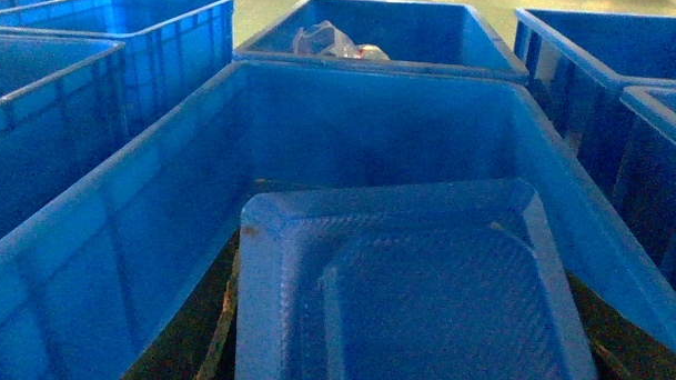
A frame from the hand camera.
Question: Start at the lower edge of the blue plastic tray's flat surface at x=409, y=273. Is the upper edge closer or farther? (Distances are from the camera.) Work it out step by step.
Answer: Normal (right, down, forward): (0.02, -0.33, -0.94)
Result: Farther.

